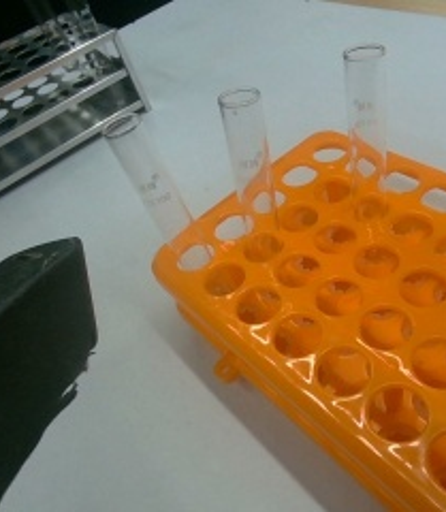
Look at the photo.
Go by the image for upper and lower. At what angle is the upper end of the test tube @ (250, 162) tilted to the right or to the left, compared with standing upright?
To the right by 6°
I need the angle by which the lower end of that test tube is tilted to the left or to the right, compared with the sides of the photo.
To the right by 10°
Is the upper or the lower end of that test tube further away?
The lower end
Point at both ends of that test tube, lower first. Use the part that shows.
(263, 231) and (237, 88)
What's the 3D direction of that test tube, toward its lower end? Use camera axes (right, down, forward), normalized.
(0.19, 0.70, 0.68)
